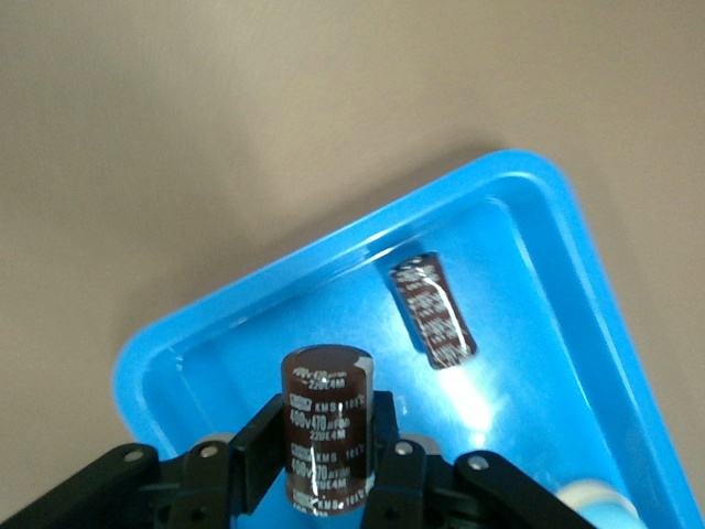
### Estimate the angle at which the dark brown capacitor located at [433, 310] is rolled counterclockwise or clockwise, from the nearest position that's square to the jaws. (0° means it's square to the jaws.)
25 degrees CCW

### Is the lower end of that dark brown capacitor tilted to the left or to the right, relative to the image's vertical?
Right

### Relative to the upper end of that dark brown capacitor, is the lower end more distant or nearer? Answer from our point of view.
More distant

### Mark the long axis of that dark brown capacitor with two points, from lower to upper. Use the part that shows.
[458, 363] and [409, 259]

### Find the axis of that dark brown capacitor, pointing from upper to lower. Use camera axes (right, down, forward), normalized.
[0.44, 0.89, 0.14]

